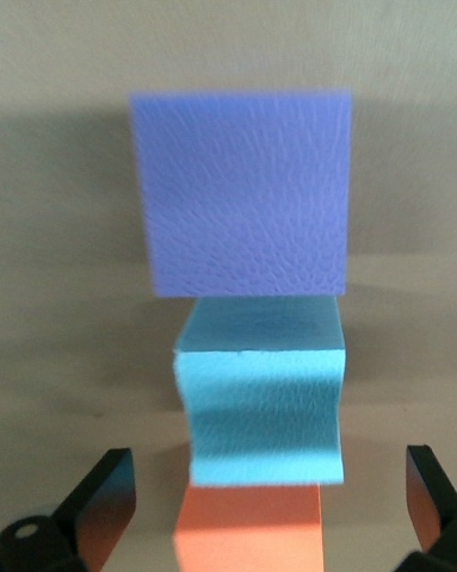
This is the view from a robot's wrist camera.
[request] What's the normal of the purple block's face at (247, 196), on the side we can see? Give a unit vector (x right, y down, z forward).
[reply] [-0.14, 0.40, -0.90]
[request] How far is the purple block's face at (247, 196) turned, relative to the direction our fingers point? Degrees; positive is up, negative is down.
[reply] -17
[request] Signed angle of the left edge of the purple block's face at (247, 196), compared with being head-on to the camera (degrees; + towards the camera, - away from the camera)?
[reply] -6
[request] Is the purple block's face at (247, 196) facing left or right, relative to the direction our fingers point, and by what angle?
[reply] 0 degrees
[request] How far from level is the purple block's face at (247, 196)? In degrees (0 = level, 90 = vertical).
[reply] 1 degree
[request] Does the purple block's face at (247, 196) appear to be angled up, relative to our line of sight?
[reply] No
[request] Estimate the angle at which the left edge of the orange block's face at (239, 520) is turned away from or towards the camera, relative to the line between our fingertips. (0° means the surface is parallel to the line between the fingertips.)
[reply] 2 degrees away
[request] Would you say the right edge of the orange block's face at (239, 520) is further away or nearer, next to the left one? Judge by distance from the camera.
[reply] Nearer
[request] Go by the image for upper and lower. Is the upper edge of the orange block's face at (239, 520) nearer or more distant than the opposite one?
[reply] More distant
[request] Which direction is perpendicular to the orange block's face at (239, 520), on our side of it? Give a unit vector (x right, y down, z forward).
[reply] [-0.10, -0.93, -0.36]
